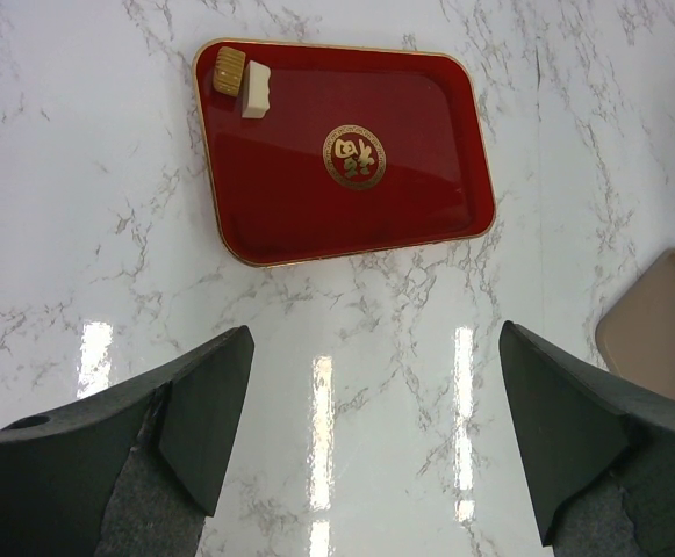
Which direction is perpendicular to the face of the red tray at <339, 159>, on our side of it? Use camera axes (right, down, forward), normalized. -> [0.33, -0.10, -0.94]
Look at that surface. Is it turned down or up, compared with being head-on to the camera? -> up
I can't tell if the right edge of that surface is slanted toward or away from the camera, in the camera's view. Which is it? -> away
